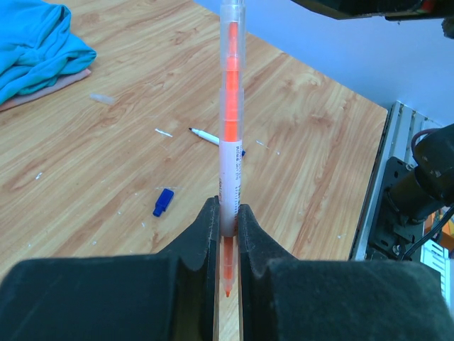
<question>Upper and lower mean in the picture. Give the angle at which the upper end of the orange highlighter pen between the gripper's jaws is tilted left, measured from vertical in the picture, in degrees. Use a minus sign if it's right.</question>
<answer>-1</answer>
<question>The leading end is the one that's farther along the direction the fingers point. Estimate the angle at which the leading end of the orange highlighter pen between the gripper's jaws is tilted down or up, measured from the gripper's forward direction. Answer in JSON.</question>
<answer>{"direction": "up", "degrees": 62}</answer>
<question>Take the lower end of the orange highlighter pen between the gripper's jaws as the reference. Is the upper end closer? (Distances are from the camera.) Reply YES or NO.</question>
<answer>YES</answer>
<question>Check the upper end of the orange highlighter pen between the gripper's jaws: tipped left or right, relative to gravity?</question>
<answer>left</answer>
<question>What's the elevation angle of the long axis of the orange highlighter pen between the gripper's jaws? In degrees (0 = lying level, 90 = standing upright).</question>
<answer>56°</answer>
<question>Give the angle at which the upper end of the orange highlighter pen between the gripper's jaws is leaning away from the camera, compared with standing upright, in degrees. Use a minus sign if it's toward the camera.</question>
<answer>27</answer>
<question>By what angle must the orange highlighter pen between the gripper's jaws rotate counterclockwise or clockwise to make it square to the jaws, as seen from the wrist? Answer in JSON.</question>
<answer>{"turn": "none", "degrees": 0}</answer>
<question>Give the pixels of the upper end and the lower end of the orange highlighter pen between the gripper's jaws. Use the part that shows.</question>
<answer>(234,0) and (227,296)</answer>
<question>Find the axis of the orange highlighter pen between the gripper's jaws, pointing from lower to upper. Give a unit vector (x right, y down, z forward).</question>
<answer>(0.02, -0.93, -0.36)</answer>
